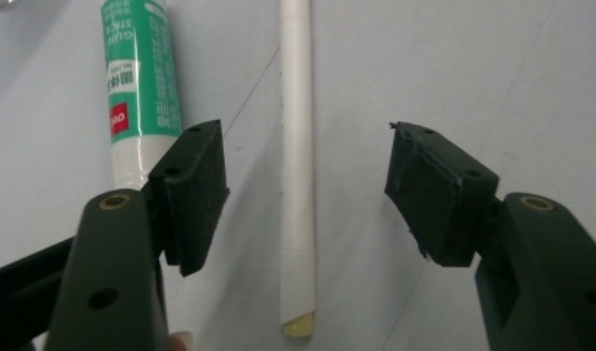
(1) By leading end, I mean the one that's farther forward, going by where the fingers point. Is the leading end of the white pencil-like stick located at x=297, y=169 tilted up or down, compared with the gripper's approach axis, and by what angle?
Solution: 63° up
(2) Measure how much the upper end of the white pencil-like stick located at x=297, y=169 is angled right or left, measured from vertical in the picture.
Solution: 0°
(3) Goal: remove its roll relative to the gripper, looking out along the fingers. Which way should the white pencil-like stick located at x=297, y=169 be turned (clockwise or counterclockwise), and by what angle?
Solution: 0°
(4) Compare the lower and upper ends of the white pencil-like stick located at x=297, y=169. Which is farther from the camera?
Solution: the upper end
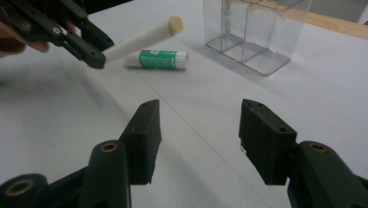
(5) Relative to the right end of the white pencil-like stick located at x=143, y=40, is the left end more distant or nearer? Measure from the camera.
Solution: more distant
